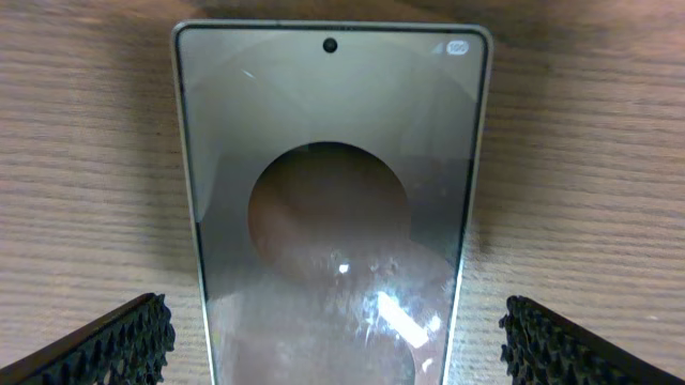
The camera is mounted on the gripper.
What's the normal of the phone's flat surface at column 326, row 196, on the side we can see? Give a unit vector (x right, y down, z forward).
x=-0.01, y=0.31, z=-0.95
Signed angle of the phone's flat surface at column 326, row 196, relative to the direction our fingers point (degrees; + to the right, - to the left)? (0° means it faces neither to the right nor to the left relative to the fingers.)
0
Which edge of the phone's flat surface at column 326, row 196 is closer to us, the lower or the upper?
upper
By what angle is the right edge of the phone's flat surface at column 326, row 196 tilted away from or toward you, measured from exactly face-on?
toward by 3°
